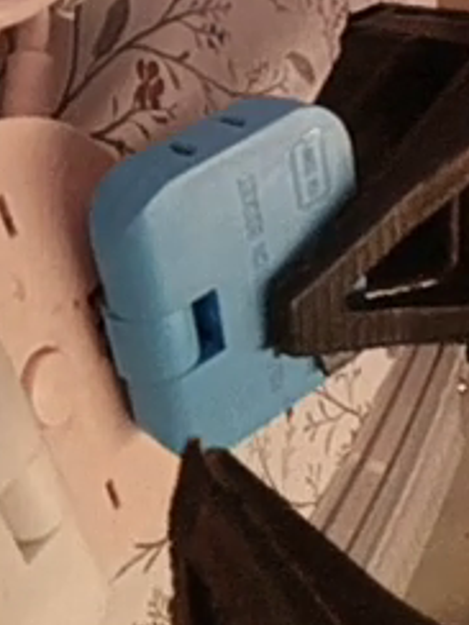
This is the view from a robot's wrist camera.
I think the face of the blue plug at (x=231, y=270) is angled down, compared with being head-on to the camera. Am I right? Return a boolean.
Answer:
true
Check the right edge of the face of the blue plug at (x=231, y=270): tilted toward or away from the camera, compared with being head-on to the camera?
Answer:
away
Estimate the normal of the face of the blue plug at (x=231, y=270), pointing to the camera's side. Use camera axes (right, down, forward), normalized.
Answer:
(0.62, 0.37, -0.69)
